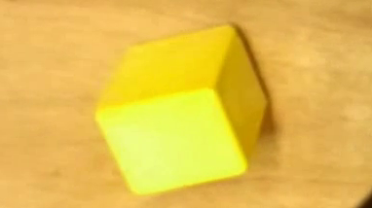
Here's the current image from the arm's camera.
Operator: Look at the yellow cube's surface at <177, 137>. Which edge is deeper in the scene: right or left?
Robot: the left edge
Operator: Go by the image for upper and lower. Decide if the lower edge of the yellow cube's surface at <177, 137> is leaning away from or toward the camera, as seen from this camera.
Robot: away from the camera
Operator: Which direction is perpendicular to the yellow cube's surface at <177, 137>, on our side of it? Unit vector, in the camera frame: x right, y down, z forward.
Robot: (-0.41, 0.39, -0.82)
